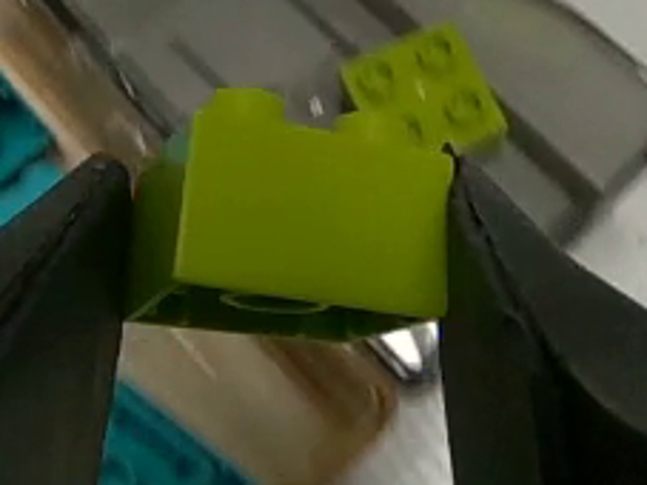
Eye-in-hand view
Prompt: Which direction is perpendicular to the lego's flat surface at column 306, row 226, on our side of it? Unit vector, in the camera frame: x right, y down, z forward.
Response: (0.29, -0.15, -0.95)

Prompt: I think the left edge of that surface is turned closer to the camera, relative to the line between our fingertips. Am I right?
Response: yep

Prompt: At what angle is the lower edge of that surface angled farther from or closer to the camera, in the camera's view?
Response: closer by 10°

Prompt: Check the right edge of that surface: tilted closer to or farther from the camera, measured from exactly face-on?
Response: farther

